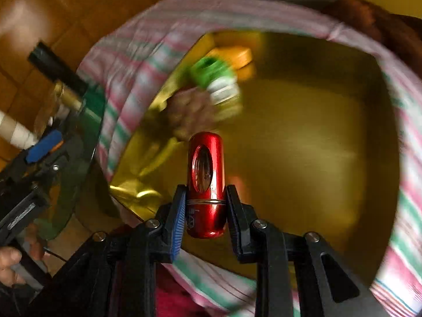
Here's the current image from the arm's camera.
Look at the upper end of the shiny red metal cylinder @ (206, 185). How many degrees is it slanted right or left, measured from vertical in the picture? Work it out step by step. Ends: upper (205, 132); lower (208, 238)
Result: Left by 1°.
